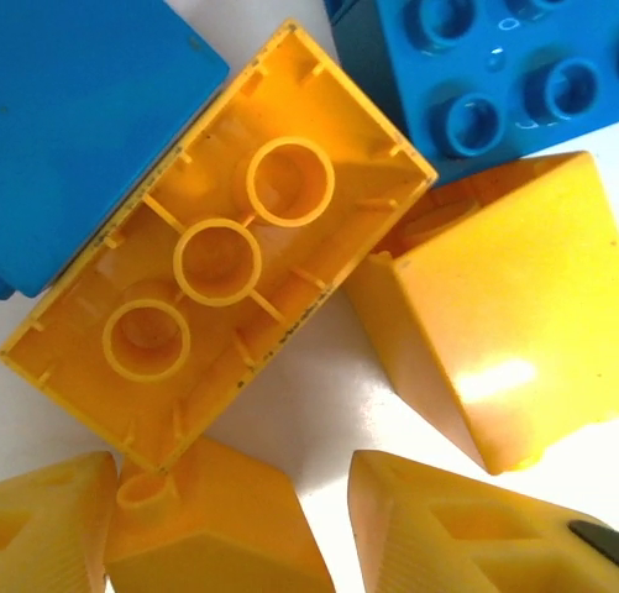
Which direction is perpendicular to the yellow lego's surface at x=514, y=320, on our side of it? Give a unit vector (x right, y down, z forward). x=0.28, y=0.16, z=-0.95
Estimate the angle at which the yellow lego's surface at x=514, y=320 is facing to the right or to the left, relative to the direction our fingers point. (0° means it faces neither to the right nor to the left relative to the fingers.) Right by 7 deg
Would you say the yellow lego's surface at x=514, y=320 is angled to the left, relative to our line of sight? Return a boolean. False
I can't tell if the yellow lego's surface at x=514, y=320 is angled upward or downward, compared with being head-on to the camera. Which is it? Down
